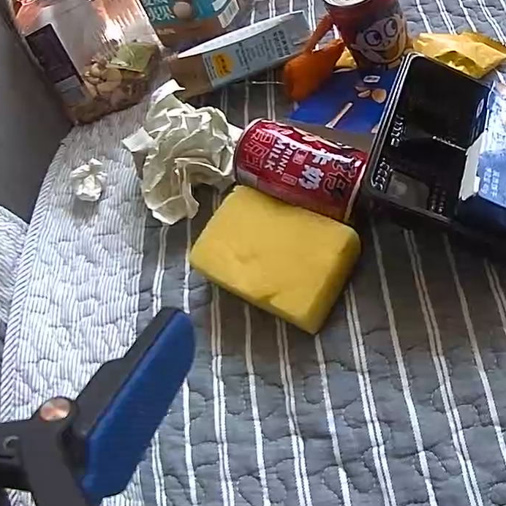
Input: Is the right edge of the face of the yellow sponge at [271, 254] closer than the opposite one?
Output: yep
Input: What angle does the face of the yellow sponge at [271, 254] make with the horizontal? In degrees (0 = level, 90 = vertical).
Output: 3 degrees
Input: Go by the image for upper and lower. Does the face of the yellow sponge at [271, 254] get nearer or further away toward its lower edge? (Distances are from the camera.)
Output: nearer
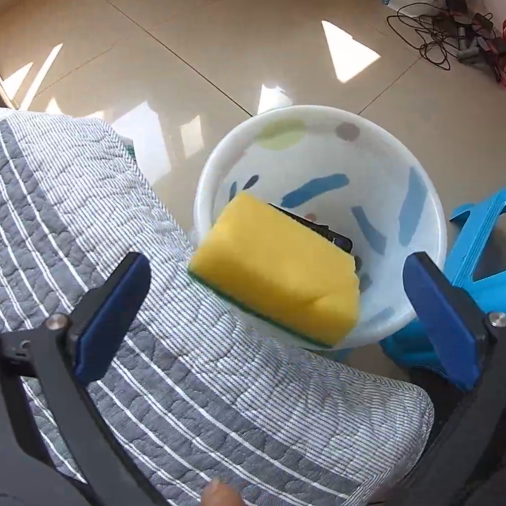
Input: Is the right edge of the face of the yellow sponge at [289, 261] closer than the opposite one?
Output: nope
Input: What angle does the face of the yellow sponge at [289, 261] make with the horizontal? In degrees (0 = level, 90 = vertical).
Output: 30 degrees
